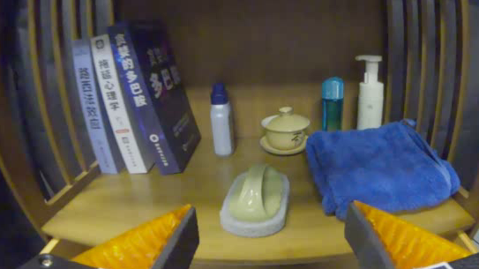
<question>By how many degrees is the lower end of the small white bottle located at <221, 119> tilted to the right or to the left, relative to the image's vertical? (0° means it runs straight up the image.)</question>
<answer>6 deg right</answer>
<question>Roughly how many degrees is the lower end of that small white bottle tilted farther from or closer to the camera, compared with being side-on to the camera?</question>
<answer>4 deg farther</answer>
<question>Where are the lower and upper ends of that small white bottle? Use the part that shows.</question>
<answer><225, 156> and <218, 82></answer>
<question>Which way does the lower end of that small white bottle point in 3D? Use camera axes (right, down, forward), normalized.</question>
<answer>(0.09, 0.99, 0.14)</answer>
